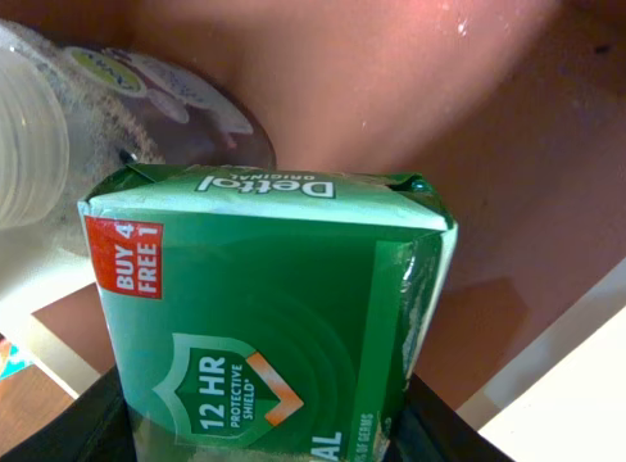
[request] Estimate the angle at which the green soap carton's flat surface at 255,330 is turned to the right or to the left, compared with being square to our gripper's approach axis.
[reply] 5 degrees left
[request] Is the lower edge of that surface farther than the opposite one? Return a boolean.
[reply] true
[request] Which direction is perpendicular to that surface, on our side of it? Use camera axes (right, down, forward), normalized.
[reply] (0.02, 0.35, -0.93)
